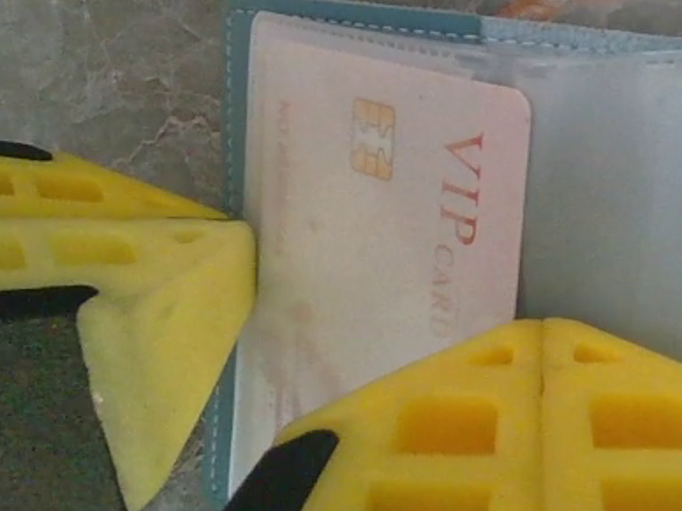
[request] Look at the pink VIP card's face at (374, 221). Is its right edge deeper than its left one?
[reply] no
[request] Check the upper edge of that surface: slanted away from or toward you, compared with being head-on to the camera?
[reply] toward
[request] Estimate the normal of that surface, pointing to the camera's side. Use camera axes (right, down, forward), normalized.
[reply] (-0.73, 0.21, -0.66)
